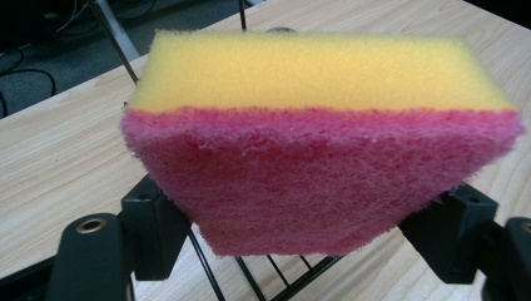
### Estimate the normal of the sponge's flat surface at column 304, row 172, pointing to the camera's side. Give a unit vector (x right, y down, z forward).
[0.01, 0.86, -0.50]

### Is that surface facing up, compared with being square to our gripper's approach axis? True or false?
False.

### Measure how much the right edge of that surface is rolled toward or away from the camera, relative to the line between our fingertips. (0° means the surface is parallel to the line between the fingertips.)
Away from the camera by 1°.

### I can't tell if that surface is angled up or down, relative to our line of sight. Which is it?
Down.

